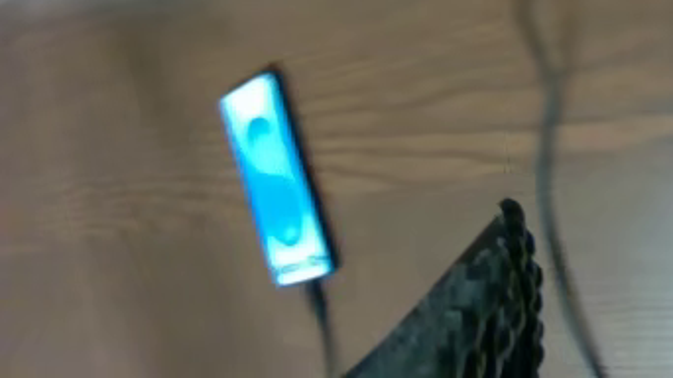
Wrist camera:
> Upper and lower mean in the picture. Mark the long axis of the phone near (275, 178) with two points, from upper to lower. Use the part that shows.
(244, 75) and (307, 283)
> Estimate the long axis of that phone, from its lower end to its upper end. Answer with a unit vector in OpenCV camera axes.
(-0.32, -0.95, 0.01)
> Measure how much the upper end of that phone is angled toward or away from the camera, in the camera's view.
3° away from the camera.
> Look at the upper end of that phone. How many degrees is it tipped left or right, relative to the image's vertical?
17° left.
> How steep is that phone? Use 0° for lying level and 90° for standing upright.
0°.
